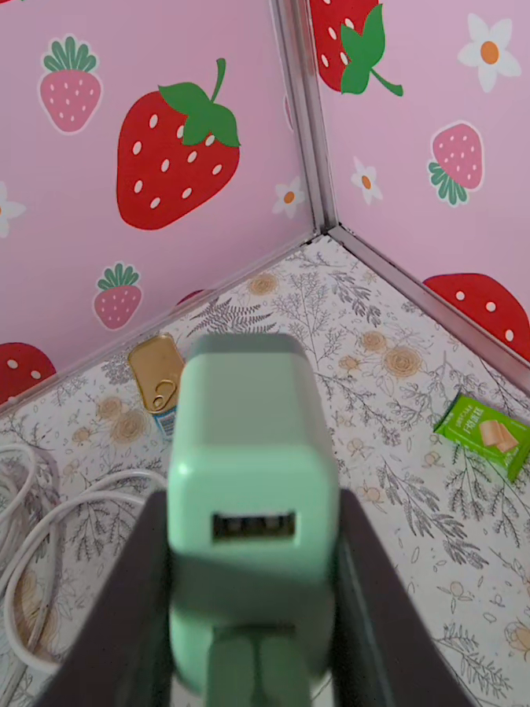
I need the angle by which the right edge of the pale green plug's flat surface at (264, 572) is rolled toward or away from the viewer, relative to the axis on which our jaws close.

2° away

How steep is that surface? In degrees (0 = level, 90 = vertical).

65°

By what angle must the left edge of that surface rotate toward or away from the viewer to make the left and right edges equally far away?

Turn it 4° away from the viewer

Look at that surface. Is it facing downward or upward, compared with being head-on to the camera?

Down

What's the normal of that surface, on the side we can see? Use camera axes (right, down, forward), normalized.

(0.06, 0.36, -0.93)

